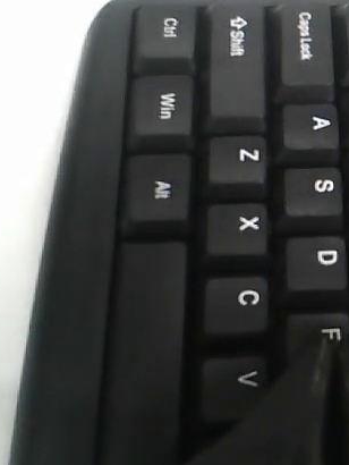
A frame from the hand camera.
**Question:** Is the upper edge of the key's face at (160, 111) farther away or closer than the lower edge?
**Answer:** Farther away.

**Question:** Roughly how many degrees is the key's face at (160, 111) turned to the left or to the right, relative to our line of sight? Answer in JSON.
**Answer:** {"direction": "left", "degrees": 19}

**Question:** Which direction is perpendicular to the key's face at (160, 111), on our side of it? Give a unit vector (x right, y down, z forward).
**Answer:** x=-0.27, y=-0.35, z=-0.90

